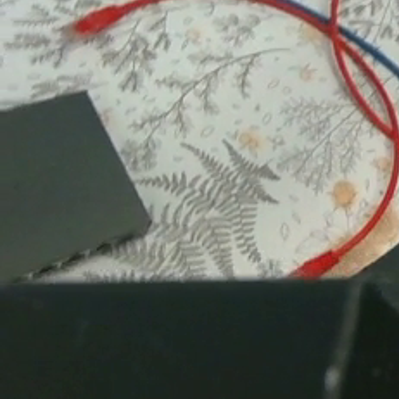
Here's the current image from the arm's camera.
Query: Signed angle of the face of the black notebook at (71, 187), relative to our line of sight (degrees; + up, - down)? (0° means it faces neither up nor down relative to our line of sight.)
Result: 21
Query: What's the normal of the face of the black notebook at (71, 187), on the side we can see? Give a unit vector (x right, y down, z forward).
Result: x=0.19, y=-0.34, z=-0.92
